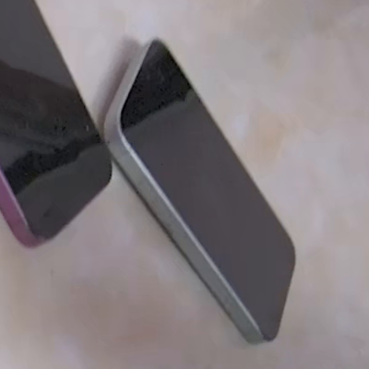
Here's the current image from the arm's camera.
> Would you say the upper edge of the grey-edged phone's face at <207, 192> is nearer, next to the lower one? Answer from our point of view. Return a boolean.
false
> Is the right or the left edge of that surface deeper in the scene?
the right edge
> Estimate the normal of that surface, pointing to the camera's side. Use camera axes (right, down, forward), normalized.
(0.85, -0.33, -0.41)
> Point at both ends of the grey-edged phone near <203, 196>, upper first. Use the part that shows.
<122, 64> and <287, 332>
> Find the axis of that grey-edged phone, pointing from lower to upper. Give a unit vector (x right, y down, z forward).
(-0.49, -0.78, -0.39)
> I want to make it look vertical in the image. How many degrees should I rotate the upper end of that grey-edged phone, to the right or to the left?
turn it to the right by 32°
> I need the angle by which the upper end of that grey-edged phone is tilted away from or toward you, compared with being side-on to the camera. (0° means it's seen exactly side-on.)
toward me by 25°
